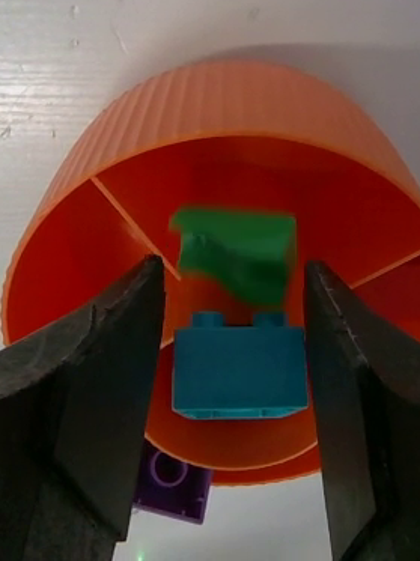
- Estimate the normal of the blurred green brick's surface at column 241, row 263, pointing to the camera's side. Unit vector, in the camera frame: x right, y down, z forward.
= [-0.22, 0.26, -0.94]
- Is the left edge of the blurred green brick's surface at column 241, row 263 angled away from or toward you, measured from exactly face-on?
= Away.
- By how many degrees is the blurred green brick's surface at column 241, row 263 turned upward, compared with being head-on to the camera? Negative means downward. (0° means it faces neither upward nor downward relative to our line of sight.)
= -14
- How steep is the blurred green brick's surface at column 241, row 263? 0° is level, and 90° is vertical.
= 26°.
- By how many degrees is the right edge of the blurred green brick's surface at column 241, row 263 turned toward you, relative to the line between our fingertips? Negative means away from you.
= 8
